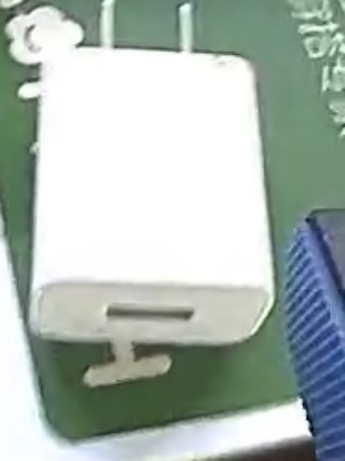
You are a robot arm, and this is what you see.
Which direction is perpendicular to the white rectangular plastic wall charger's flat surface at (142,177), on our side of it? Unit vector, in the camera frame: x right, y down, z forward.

[0.17, -0.48, -0.86]

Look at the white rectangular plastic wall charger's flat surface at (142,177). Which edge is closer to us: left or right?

The left edge

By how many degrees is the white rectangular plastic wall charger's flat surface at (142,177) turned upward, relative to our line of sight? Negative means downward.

32

